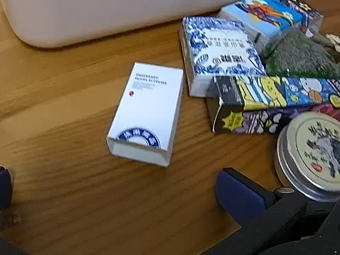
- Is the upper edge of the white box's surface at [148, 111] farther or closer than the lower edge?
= farther
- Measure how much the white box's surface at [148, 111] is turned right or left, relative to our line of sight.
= 5° right
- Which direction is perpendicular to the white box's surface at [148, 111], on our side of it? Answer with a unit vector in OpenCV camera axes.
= [0.13, -0.60, -0.79]
